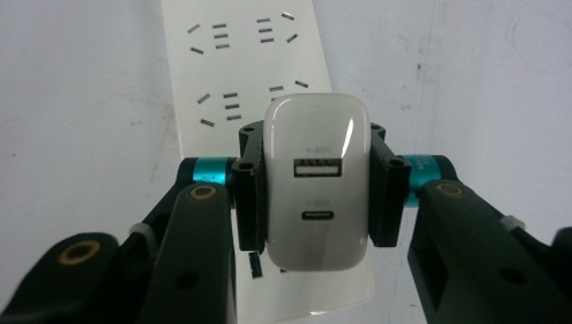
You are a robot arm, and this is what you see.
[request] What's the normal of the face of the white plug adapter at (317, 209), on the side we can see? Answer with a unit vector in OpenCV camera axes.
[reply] [-0.02, 0.15, -0.99]
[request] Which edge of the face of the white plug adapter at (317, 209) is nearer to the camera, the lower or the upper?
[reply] the upper edge
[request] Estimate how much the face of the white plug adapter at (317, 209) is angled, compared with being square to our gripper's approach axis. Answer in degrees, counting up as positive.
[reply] 9
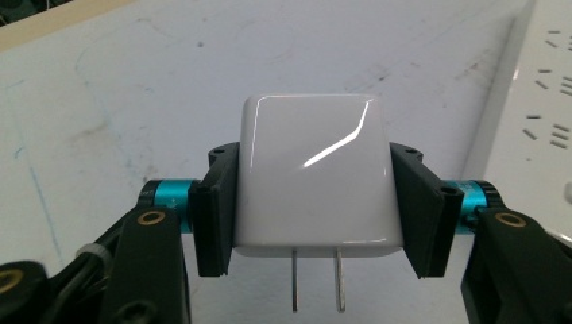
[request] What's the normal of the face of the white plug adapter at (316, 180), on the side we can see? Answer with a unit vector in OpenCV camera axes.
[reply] [0.03, -0.45, -0.89]
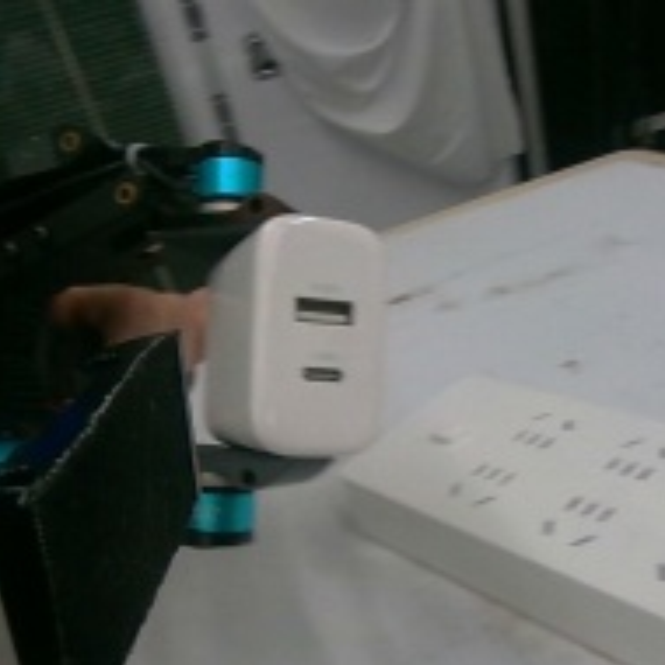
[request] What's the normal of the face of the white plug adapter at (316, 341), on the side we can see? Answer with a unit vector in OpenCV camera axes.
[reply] [0.26, -0.12, -0.96]
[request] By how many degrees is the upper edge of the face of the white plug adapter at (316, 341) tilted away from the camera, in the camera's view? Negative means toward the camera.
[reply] 6
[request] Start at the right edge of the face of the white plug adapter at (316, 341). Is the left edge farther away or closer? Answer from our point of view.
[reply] closer
